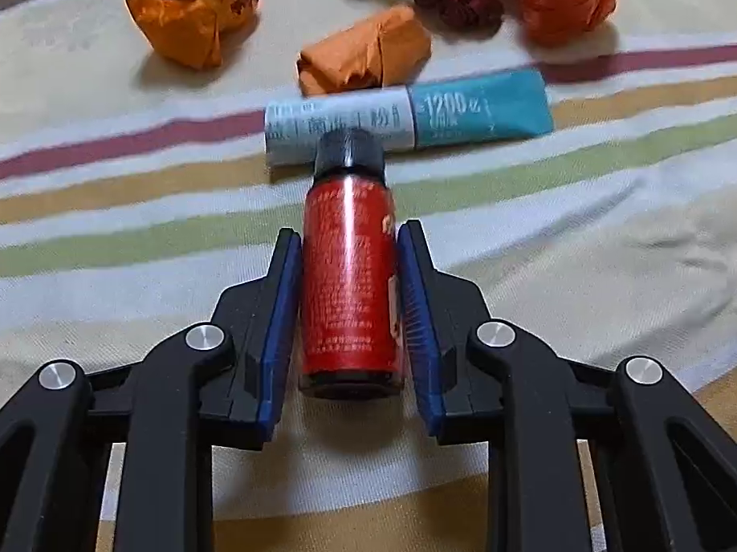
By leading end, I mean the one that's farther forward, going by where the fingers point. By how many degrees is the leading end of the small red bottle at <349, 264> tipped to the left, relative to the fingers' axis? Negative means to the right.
-1
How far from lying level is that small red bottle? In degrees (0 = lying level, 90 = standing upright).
1°
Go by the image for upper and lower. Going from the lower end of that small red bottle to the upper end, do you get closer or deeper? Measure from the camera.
deeper
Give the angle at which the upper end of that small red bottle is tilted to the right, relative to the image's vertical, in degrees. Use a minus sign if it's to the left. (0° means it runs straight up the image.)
0
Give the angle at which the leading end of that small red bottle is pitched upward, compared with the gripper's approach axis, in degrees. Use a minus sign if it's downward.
32
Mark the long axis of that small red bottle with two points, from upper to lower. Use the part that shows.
<350, 129> and <348, 399>
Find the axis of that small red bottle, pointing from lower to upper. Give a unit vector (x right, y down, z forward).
x=-0.02, y=-0.91, z=0.41
